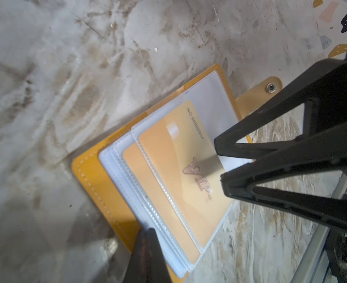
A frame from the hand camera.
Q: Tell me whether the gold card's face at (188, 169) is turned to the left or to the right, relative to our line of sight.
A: Right
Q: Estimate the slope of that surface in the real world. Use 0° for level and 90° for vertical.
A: 0 degrees
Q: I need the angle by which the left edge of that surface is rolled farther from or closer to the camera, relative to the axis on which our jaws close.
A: 30 degrees closer
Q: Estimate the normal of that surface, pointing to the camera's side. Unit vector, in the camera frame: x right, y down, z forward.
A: (0.65, -0.16, -0.75)
